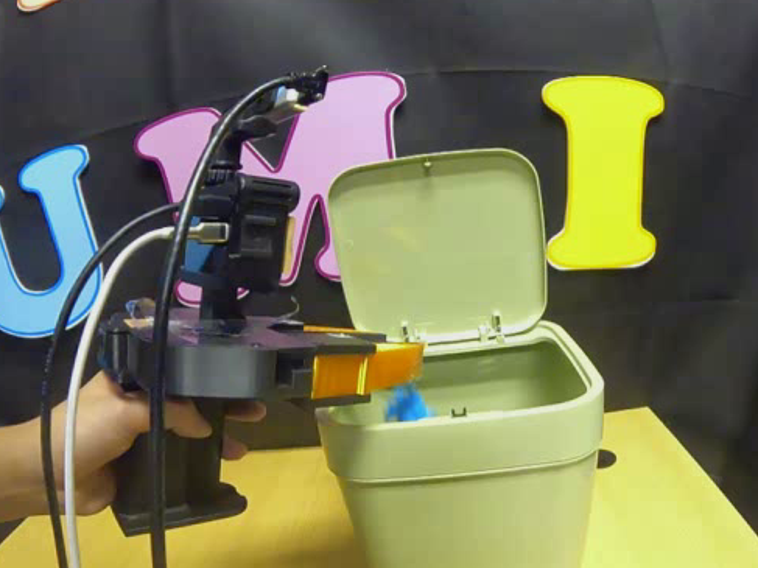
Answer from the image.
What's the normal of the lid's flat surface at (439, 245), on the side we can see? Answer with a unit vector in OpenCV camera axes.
x=-0.12, y=0.28, z=-0.95
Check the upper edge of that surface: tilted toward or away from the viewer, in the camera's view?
toward the viewer
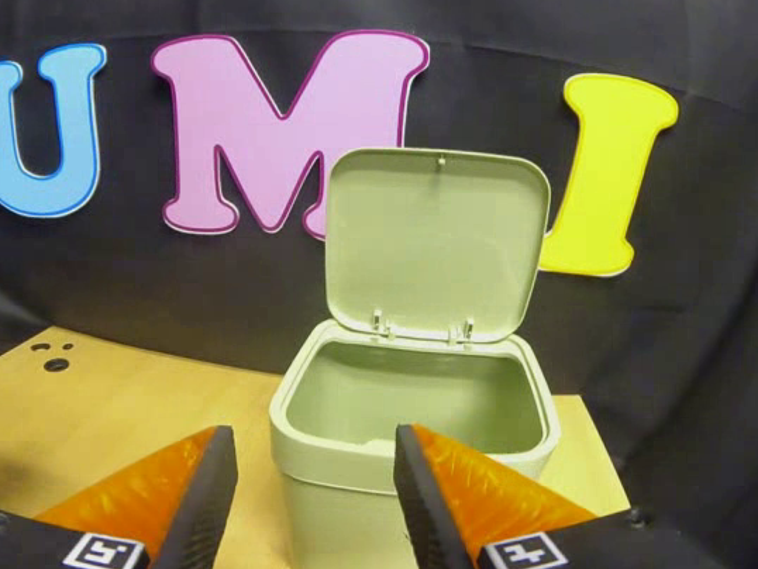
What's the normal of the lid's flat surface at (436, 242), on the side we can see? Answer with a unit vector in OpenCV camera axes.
x=-0.14, y=0.44, z=-0.89
